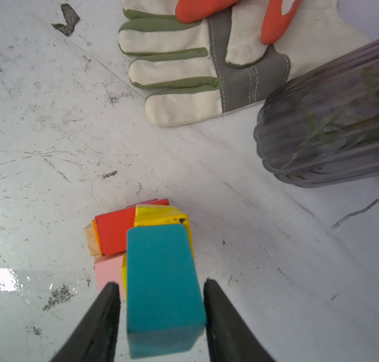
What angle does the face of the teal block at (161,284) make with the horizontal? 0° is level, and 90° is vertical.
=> 45 degrees
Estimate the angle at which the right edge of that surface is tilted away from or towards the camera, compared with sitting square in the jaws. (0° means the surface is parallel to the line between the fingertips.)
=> 0 degrees
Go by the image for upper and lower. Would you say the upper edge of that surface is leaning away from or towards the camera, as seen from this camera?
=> Away
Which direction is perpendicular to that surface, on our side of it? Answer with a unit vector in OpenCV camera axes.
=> x=0.11, y=-0.73, z=-0.68
